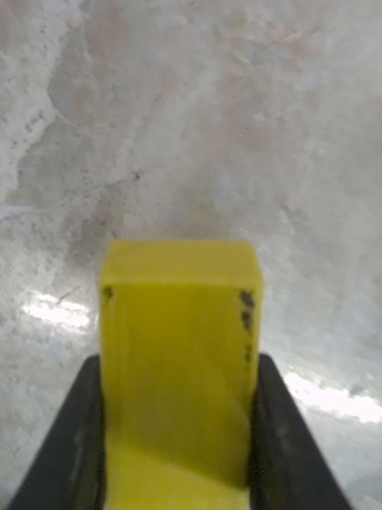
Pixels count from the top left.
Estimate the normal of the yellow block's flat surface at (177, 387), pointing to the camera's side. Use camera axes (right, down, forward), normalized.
[0.00, 0.41, -0.91]
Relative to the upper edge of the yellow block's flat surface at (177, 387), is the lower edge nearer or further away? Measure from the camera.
further away
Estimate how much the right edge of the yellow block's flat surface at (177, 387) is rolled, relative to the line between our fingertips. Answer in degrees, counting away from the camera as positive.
-1
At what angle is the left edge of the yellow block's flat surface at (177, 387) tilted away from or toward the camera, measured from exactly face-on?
2 degrees away
